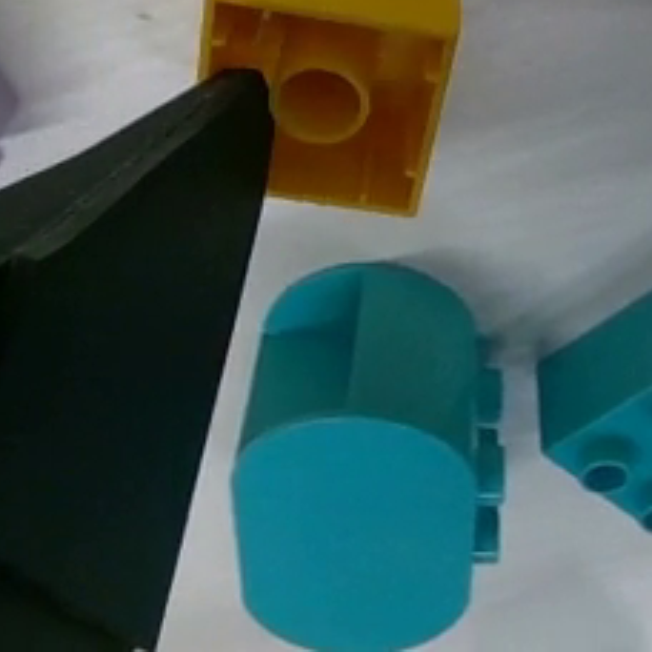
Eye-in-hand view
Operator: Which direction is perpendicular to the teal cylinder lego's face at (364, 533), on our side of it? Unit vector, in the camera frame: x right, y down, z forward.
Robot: x=-0.11, y=0.72, z=-0.69
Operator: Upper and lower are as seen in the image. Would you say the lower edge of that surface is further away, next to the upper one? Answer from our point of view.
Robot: yep
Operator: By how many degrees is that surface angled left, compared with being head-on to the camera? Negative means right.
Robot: 7
